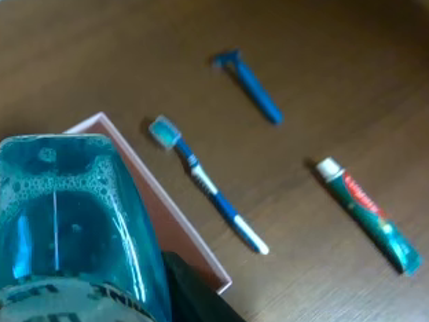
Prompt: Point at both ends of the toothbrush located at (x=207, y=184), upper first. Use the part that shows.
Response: (x=157, y=118) and (x=263, y=256)

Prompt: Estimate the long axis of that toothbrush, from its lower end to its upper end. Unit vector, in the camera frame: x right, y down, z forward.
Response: [-0.60, -0.79, 0.10]

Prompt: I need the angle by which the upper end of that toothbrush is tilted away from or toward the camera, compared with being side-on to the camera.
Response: 4° away from the camera

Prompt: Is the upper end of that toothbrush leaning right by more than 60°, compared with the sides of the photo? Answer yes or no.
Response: no

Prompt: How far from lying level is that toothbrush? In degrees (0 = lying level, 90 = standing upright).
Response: 1°

